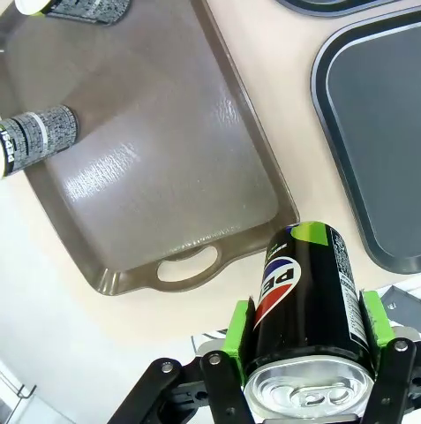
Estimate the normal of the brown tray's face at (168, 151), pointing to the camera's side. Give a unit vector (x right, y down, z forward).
(-0.25, 0.41, -0.87)
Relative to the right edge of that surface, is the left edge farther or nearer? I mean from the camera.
Farther
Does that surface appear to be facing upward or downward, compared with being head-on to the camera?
Down
